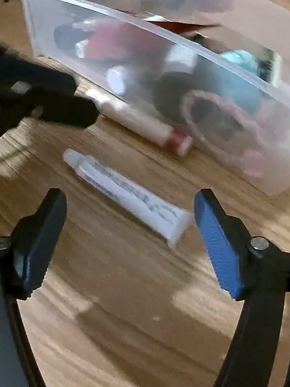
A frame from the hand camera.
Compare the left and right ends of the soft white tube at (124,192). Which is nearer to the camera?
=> right
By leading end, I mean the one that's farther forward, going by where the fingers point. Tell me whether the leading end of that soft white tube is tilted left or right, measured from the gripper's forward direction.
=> left
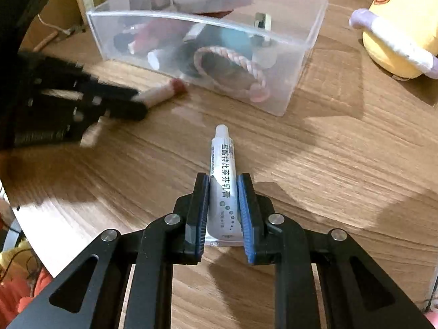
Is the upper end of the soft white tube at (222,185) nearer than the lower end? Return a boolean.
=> false
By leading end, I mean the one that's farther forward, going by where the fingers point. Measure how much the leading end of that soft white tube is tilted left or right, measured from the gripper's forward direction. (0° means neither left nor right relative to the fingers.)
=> 0 deg
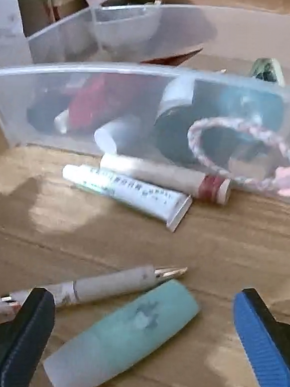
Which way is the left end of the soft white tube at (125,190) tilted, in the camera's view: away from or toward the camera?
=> away
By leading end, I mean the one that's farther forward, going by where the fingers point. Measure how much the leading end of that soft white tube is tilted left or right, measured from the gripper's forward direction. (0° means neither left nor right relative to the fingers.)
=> left by 64 deg
